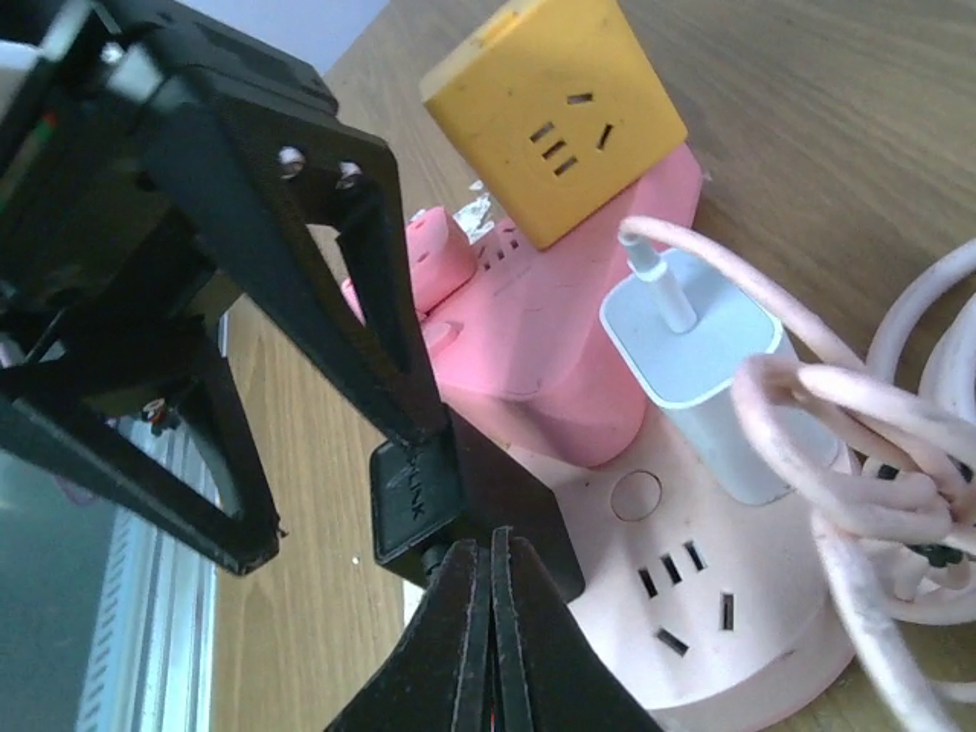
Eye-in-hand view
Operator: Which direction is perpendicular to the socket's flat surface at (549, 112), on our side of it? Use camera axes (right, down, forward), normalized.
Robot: x=0.15, y=0.57, z=-0.80
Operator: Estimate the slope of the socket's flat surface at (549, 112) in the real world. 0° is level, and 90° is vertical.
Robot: 80 degrees
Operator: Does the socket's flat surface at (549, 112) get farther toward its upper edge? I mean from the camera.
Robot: no
